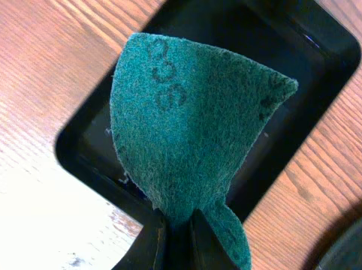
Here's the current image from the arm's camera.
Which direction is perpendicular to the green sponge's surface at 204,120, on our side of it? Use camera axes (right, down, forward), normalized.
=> [0.05, -0.04, -1.00]
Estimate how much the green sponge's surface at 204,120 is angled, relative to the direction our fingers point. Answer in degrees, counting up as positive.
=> 28
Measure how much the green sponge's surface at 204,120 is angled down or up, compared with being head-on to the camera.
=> Up by 6°.
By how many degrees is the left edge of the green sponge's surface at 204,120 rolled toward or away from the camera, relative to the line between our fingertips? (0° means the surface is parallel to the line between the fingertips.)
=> Toward by 1°.
